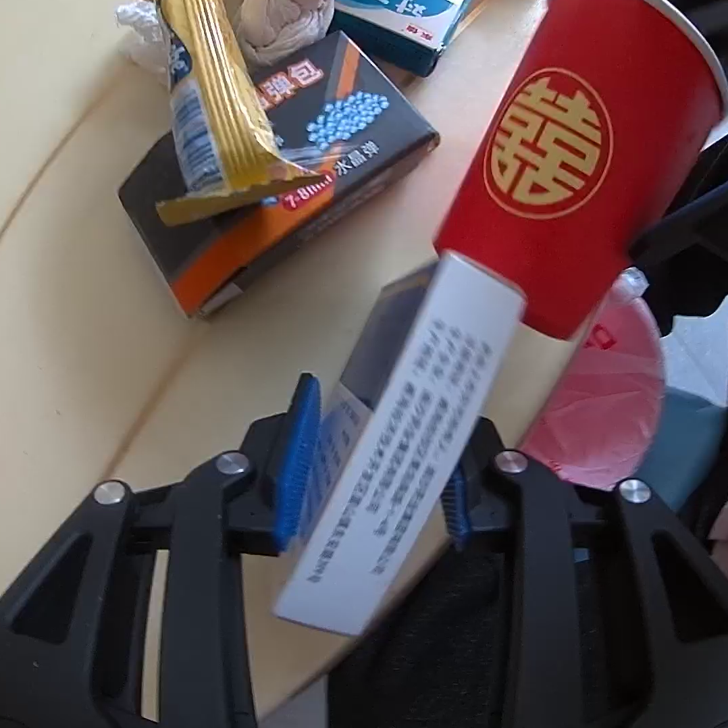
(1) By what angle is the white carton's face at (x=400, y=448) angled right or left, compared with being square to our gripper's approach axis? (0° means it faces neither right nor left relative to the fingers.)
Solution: right by 10 deg
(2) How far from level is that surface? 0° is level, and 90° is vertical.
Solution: 2 deg
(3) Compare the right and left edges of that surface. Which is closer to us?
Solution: the left edge
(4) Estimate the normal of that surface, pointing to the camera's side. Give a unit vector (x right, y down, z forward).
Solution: x=0.14, y=0.05, z=-0.99
